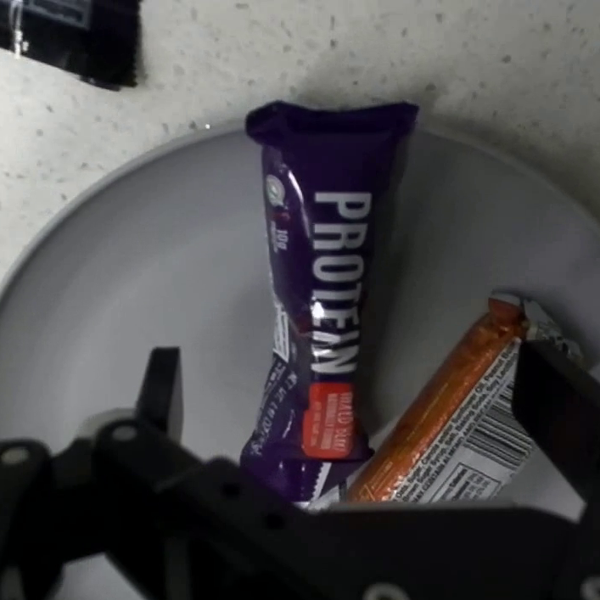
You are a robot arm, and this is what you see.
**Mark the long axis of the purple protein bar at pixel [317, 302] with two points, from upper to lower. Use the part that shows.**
[329, 101] and [306, 503]

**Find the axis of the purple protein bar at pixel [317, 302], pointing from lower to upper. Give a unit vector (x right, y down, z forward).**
(0.04, -0.93, -0.36)

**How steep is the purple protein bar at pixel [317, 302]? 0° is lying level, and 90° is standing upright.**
1°

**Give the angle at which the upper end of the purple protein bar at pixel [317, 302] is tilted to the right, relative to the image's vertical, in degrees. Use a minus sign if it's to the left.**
3

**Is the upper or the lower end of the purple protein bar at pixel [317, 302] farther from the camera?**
The lower end

